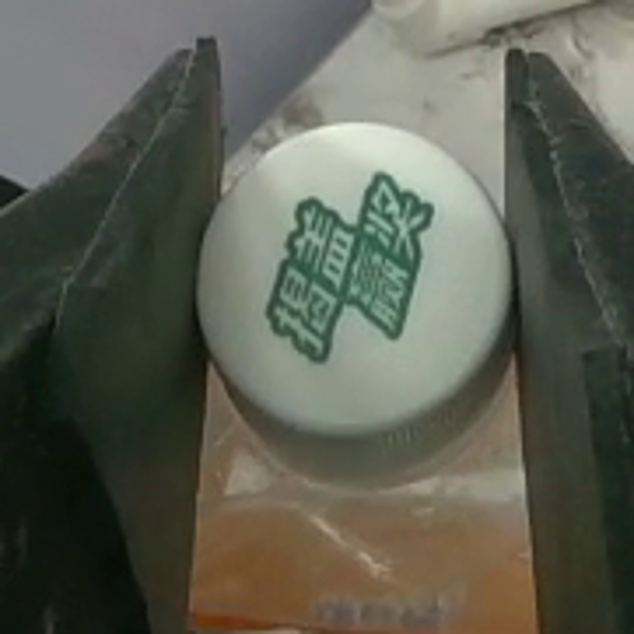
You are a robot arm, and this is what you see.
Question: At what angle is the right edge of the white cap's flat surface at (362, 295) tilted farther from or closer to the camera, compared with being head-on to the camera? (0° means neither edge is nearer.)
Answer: closer by 3°

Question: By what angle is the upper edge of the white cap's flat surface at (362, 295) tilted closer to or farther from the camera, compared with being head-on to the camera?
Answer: farther by 13°

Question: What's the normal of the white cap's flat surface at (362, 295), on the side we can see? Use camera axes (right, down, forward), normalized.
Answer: x=-0.07, y=-0.21, z=-0.97

